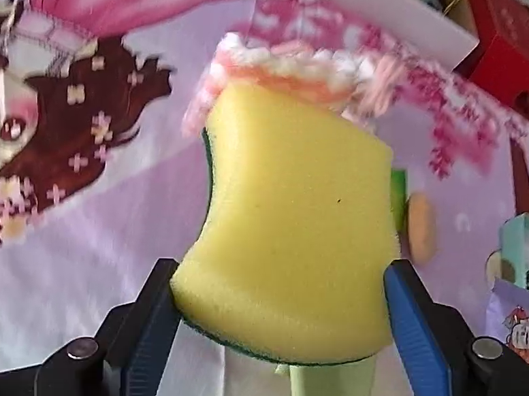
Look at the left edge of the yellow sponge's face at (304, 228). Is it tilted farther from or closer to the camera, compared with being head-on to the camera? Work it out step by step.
Normal (right, down, forward): x=0.30, y=-0.48, z=-0.82
Result: closer
